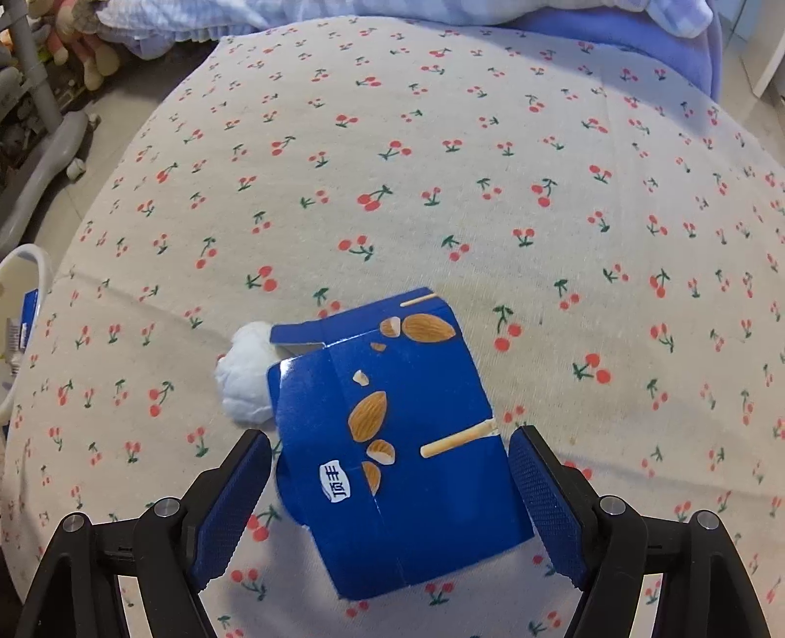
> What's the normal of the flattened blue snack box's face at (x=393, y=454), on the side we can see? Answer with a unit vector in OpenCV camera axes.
x=-0.01, y=-0.33, z=-0.94
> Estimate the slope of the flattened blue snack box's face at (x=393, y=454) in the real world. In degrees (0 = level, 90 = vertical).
4°.
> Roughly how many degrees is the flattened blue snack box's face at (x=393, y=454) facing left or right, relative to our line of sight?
Left by 1°.
